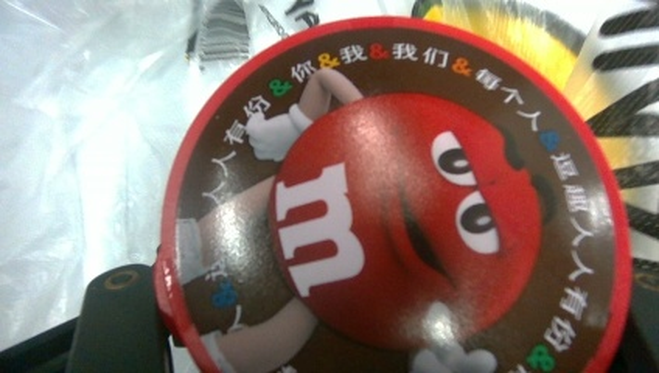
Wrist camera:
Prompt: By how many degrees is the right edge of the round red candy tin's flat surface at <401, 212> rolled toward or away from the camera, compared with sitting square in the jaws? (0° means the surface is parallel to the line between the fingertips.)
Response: Toward the camera by 2°

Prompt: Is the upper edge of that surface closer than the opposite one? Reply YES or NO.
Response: NO

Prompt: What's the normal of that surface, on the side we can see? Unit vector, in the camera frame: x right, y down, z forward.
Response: [-0.02, -0.25, -0.97]

